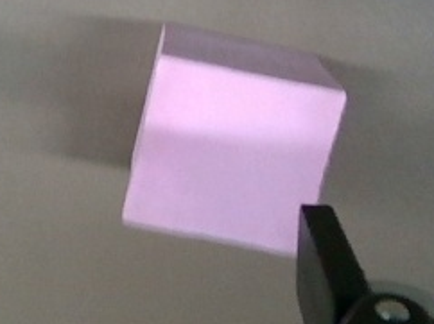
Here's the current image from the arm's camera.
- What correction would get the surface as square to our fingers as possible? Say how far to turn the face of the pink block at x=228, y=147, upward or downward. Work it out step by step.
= Normal (right, down, forward): (0.07, 0.37, -0.93)
Fingers: (-0.05, -0.33, 0.94)
Result: turn it 3° upward
